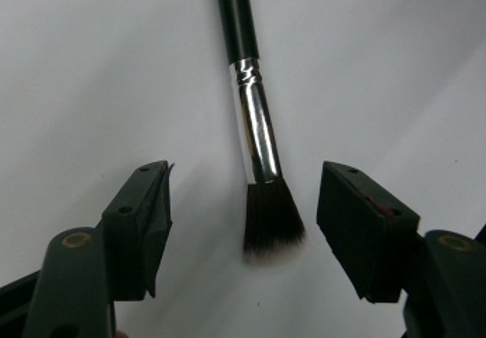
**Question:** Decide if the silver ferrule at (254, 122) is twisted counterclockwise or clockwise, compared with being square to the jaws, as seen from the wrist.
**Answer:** counterclockwise

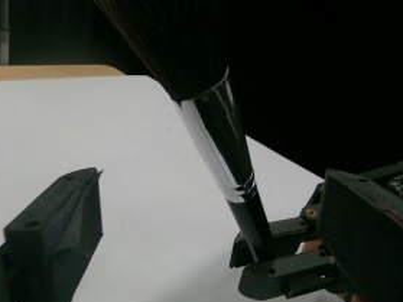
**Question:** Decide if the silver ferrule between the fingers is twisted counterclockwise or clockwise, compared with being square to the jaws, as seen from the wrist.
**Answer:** counterclockwise

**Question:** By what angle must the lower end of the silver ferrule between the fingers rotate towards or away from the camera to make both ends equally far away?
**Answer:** turn it towards the camera by 45°

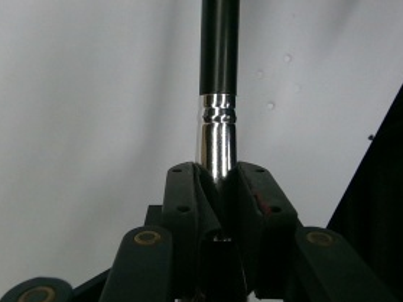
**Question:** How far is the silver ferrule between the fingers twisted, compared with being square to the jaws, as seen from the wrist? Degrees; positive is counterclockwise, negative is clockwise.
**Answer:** 4

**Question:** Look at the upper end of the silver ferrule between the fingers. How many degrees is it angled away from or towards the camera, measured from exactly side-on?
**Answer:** towards by 8°

